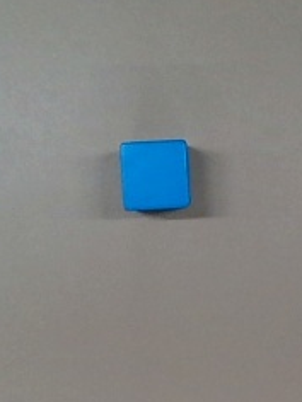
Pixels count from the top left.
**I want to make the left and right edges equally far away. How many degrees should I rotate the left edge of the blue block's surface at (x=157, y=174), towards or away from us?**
Turn it towards us by 10 degrees

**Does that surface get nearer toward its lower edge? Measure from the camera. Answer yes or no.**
No

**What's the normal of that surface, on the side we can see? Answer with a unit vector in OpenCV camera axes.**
[-0.18, 0.19, -0.97]

